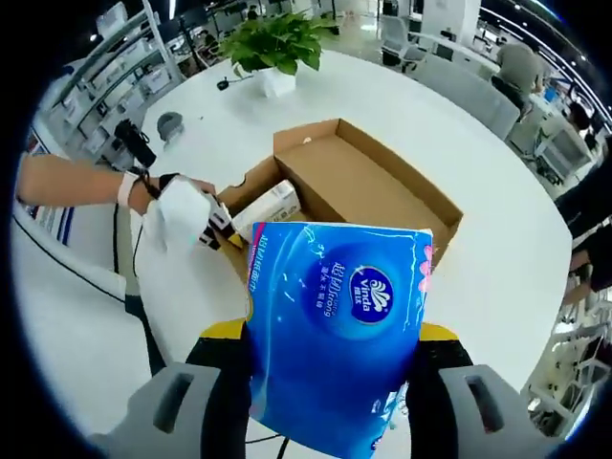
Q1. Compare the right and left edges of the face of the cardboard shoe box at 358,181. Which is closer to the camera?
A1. The left edge

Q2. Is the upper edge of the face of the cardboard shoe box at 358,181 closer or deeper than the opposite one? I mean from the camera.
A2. Deeper

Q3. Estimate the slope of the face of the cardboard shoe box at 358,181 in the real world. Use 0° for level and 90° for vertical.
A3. 15°

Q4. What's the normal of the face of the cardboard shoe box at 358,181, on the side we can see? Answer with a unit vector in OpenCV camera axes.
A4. (0.09, -0.54, -0.84)

